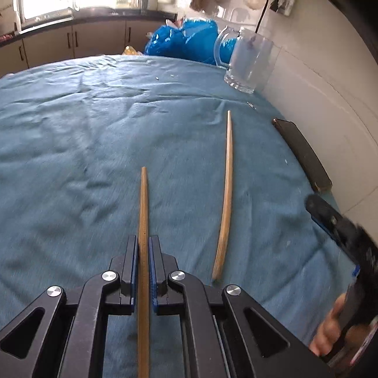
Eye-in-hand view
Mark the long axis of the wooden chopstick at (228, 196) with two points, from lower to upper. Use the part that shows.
(215, 280) and (227, 110)
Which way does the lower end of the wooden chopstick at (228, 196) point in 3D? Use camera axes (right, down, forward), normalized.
[-0.18, 0.79, -0.58]
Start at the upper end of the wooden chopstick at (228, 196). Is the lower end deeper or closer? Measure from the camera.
Closer
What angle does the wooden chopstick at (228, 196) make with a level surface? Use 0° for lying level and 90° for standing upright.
0°
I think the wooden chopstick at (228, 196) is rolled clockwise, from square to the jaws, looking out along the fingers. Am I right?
Yes
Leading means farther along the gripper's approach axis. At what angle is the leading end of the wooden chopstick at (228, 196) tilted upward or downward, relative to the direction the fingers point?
44° up
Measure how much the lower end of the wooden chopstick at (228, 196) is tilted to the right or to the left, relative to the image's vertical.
4° left
